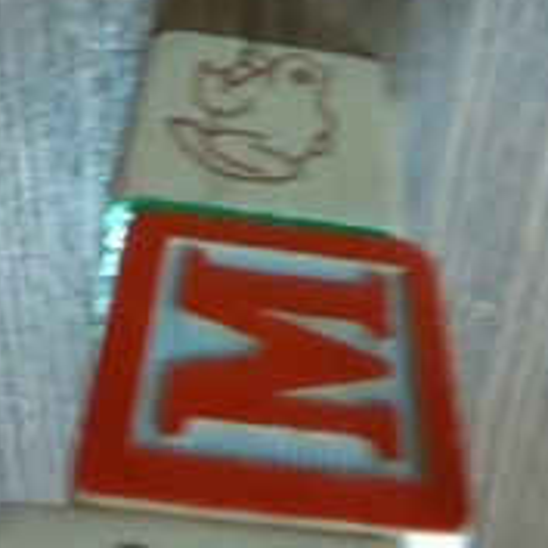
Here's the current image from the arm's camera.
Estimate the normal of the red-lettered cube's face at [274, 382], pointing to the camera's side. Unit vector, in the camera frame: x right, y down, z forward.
x=0.05, y=-0.68, z=-0.73
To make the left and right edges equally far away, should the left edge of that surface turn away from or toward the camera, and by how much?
Turn it 4 degrees away from the camera.
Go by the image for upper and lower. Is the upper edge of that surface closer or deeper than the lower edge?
Deeper.
